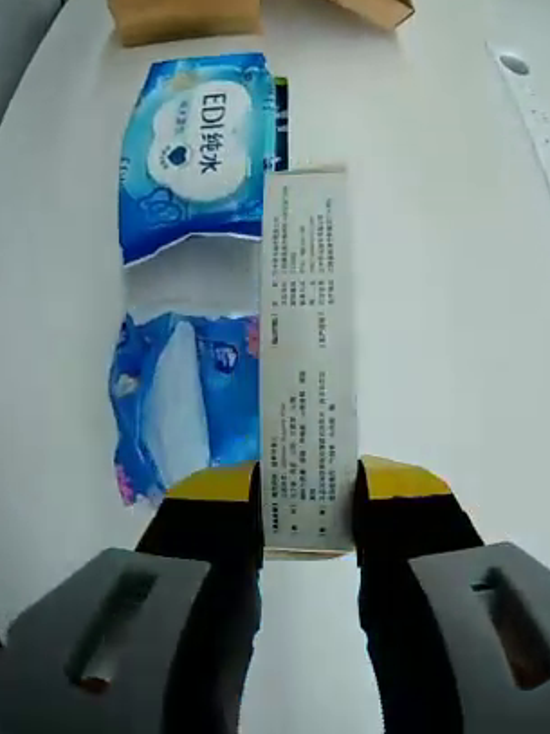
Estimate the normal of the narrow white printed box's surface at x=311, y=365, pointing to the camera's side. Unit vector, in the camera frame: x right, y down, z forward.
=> x=-0.14, y=-0.06, z=-0.99
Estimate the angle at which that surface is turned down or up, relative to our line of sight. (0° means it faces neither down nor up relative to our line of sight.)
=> up by 4 deg
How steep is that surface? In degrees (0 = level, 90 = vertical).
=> 6 deg
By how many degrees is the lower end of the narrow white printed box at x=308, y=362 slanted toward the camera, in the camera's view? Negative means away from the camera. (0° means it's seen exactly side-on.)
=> 5
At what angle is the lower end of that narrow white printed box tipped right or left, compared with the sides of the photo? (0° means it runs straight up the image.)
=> right by 2 deg
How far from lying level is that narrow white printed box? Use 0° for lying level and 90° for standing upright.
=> 1 deg
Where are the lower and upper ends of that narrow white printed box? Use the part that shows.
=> x=314, y=552 and x=302, y=170
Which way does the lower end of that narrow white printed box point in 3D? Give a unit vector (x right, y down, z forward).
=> x=0.02, y=1.00, z=-0.06
